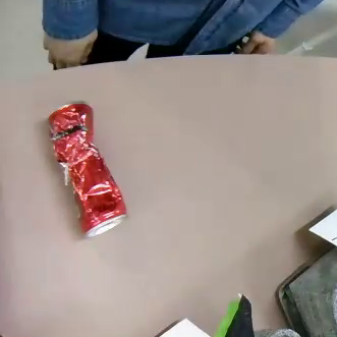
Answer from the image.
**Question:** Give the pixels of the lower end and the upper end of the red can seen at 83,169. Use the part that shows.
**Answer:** 108,230 and 63,106

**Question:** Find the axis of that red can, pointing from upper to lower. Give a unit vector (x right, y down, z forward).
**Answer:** [0.41, 0.89, -0.22]

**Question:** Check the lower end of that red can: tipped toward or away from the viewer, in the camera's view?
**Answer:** toward the viewer

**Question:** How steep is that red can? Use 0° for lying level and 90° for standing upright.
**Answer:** 4°

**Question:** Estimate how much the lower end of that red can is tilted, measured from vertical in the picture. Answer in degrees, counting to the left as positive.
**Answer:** -20

